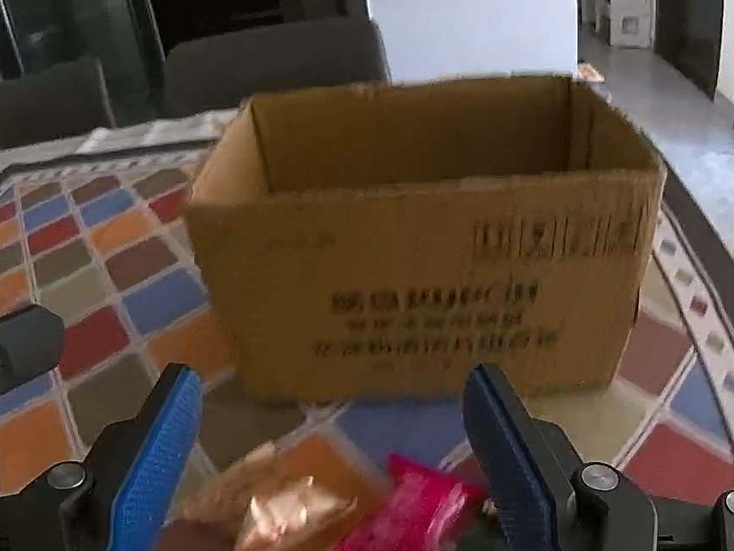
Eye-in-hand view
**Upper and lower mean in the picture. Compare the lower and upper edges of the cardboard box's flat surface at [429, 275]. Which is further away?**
Lower.

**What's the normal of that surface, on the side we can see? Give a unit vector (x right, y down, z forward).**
(-0.07, 0.64, -0.76)

